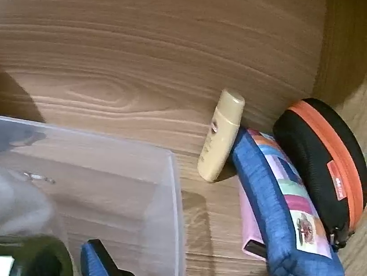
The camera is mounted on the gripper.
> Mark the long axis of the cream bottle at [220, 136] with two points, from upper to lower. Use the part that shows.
[232, 91] and [205, 180]
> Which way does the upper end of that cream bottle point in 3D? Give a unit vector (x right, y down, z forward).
(0.27, -0.87, -0.41)
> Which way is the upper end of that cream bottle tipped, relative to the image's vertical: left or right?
Right
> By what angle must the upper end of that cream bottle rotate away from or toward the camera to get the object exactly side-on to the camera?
Turn it away from the camera by 22°
